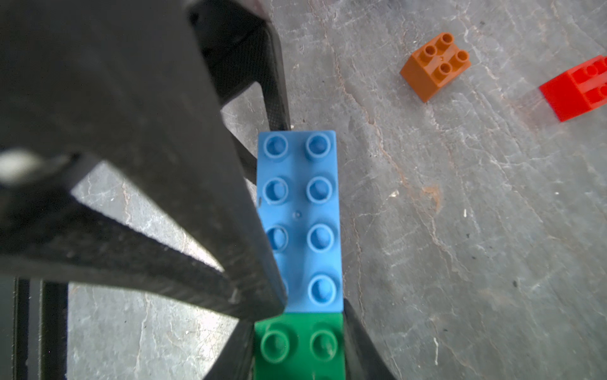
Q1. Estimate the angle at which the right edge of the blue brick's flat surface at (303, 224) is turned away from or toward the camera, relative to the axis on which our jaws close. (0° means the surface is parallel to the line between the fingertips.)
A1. Toward the camera by 2°

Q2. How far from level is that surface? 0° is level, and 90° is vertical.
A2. 3°

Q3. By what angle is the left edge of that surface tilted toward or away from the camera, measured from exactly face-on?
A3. 0°

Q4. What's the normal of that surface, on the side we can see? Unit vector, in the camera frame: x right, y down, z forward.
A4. (-0.01, -0.20, -0.98)

